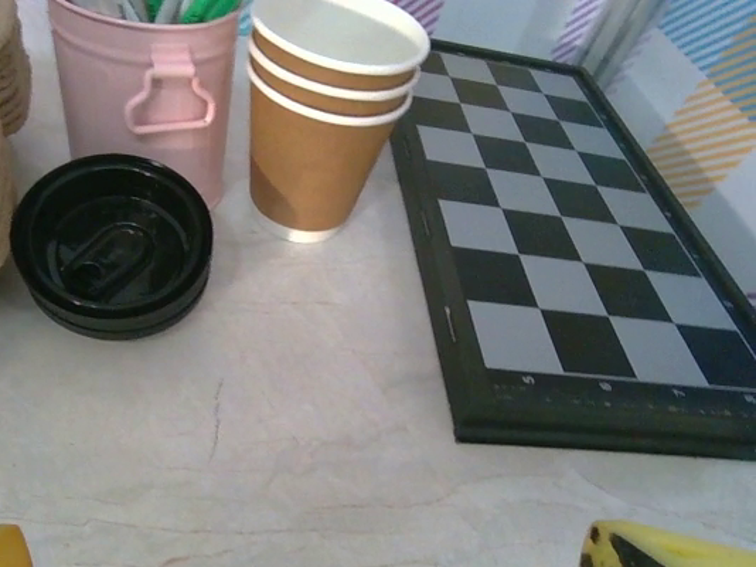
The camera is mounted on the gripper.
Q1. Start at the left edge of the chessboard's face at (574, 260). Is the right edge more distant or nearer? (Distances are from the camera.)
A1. more distant

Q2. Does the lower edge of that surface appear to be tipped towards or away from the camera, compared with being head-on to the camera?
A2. towards

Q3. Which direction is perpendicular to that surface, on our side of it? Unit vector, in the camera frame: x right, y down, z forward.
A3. x=0.28, y=-0.68, z=-0.68

